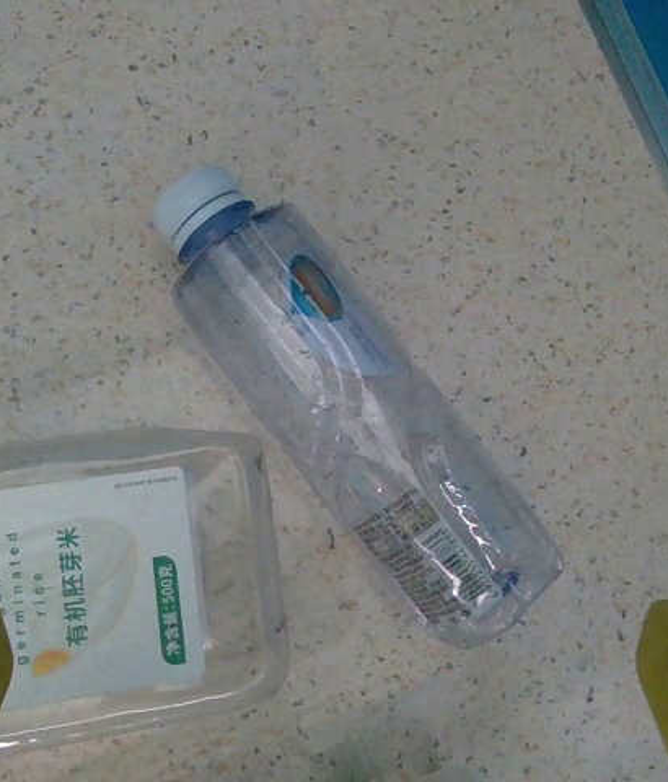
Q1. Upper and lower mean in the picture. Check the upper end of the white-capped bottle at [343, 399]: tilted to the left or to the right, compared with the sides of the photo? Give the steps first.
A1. Ends: upper [174, 183]; lower [516, 620]
Result: To the left

